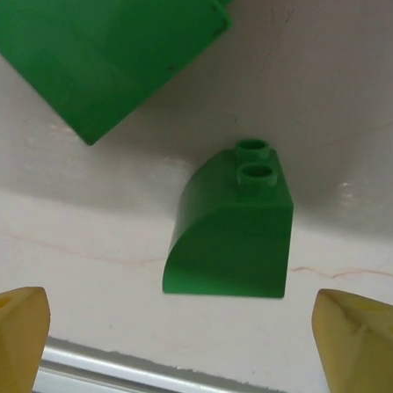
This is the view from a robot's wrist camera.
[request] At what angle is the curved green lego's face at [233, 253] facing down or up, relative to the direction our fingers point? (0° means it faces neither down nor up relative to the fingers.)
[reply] 1° down
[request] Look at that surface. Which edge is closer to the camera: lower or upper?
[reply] the upper edge
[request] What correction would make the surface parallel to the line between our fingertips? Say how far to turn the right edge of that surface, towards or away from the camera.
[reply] turn it 7° away from the camera
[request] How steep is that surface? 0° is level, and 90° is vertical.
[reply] 1°
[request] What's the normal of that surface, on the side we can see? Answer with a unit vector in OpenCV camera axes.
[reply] (-0.09, 0.49, -0.86)
